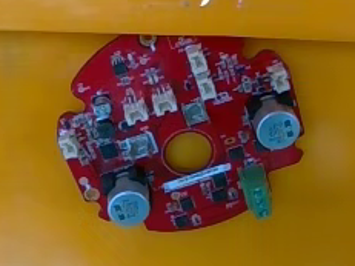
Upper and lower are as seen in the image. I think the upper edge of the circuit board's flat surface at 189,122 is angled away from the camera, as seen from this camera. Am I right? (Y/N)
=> N
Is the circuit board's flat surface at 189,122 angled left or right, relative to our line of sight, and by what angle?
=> 7° right
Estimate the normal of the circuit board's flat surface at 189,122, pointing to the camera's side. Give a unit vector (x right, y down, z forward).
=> x=0.10, y=0.48, z=-0.87
